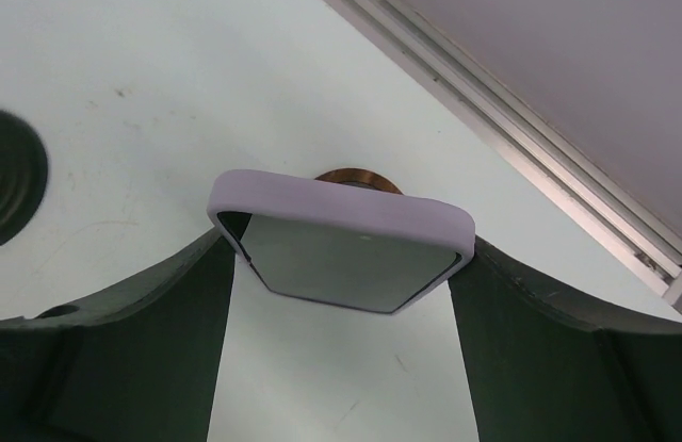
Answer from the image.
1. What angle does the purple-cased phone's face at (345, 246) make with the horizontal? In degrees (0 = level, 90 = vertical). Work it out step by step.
Normal (right, down, forward): x=-0.14, y=0.93, z=-0.33
Up: x=0.03, y=-0.16, z=-0.99
Result: 80 degrees
